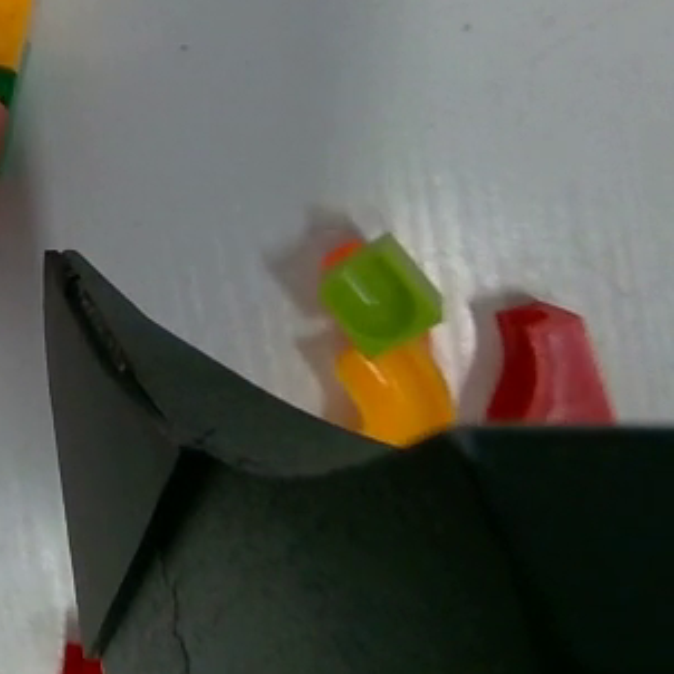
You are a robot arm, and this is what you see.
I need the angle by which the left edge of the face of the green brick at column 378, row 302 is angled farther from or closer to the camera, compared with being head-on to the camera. farther by 7 degrees
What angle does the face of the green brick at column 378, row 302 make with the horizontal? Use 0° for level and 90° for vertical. 22 degrees
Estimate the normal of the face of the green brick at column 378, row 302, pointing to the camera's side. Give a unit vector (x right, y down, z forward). x=-0.16, y=0.11, z=-0.98
